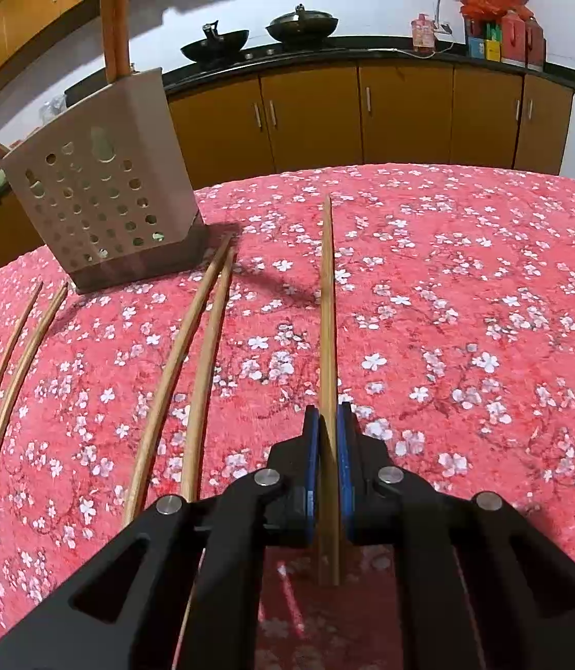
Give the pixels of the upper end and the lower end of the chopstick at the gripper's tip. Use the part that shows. 327,196 and 330,585
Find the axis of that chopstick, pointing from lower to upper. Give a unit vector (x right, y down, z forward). [0.08, -0.75, 0.65]
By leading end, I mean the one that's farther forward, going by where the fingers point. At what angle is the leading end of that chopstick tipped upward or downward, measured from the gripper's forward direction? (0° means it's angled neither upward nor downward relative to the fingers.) 34° upward.
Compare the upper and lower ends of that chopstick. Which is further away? The upper end.
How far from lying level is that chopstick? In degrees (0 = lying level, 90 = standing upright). 2°.
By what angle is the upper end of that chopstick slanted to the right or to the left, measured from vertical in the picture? 0°.
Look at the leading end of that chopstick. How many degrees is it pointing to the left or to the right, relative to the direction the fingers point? 0°.
